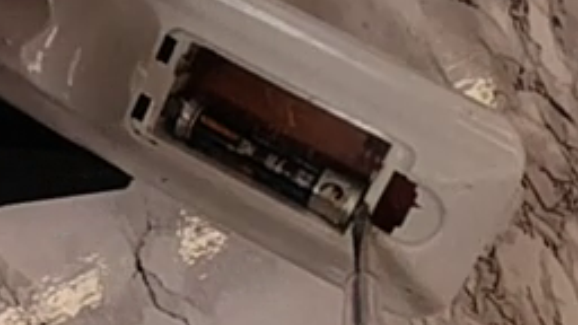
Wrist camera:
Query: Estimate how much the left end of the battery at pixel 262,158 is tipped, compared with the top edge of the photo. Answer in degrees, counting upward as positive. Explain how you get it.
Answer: Ends: left 167,108; right 357,208
Result: 28
